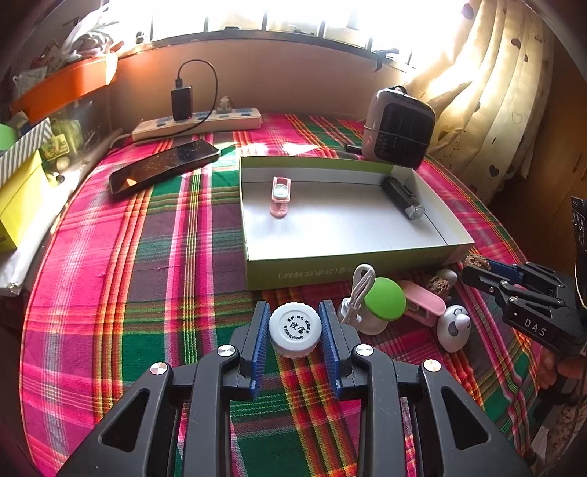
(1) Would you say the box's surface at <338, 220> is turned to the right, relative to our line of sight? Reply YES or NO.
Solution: YES
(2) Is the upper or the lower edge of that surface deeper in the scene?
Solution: Upper.
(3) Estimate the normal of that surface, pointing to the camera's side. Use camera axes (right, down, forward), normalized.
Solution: x=0.14, y=-0.67, z=-0.73
